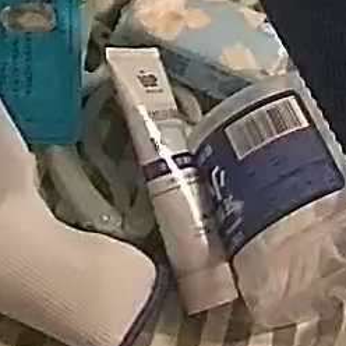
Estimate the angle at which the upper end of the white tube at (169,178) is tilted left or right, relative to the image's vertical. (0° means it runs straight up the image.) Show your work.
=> Ends: upper (128,42); lower (207,311)
Result: left by 16°
